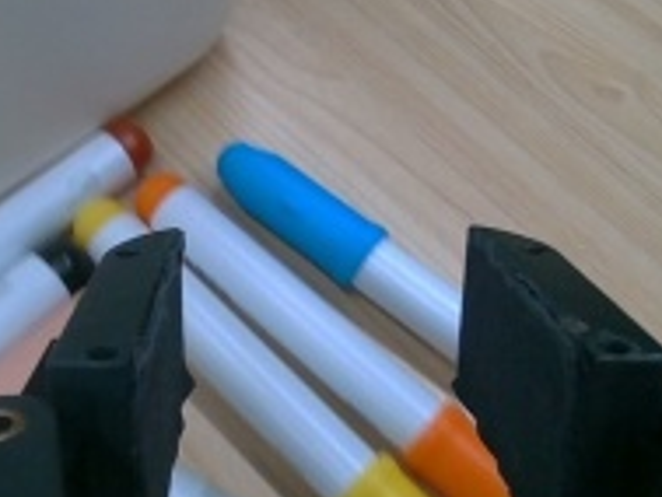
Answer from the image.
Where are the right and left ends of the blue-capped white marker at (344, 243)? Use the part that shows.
(471, 335) and (220, 154)
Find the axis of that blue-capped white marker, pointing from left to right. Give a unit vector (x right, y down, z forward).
(0.79, 0.58, -0.21)
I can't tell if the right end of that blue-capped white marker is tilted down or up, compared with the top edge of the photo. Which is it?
Down
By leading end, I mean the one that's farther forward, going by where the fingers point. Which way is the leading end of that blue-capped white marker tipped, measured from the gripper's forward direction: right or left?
Left
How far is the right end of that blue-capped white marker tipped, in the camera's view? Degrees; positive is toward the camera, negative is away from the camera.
12
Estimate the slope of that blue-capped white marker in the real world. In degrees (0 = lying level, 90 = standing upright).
2 degrees
